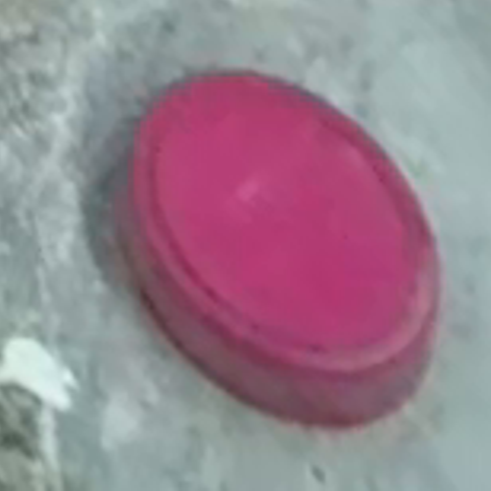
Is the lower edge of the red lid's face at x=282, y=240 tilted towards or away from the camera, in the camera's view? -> towards
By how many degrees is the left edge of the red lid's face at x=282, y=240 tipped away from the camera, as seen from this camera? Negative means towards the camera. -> -7
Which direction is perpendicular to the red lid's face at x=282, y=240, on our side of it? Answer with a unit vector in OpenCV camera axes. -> [0.11, -0.49, -0.87]
